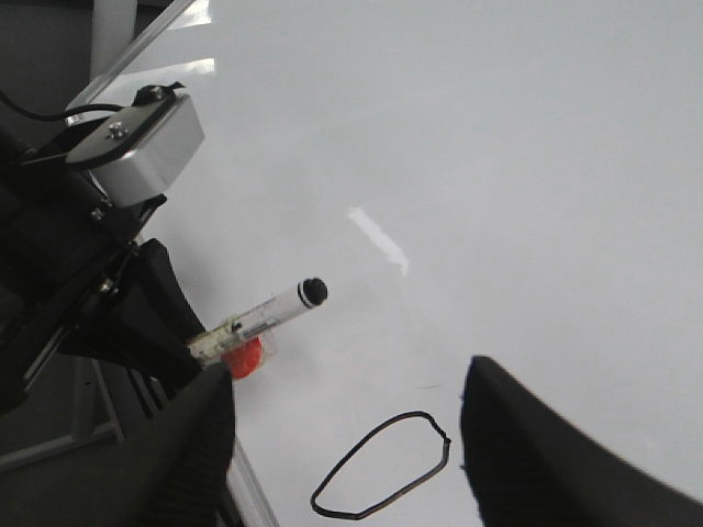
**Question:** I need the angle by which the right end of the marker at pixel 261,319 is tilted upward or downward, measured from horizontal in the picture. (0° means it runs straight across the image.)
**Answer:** Up by 28°

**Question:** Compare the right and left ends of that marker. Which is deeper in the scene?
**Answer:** Left

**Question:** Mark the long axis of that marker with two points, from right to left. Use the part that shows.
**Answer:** 325,286 and 192,355

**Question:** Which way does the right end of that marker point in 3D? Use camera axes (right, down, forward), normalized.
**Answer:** x=0.79, y=-0.42, z=-0.44

